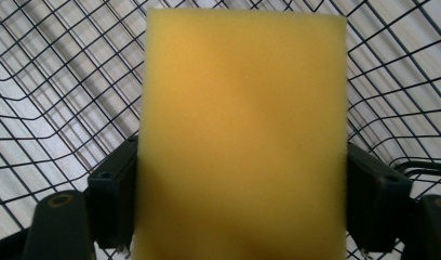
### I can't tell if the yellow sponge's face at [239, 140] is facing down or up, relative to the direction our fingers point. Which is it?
up

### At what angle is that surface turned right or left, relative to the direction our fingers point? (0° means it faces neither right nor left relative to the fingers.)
0 degrees

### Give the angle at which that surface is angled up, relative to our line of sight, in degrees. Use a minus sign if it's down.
-4

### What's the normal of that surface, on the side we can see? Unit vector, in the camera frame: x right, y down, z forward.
[0.05, 0.03, -1.00]

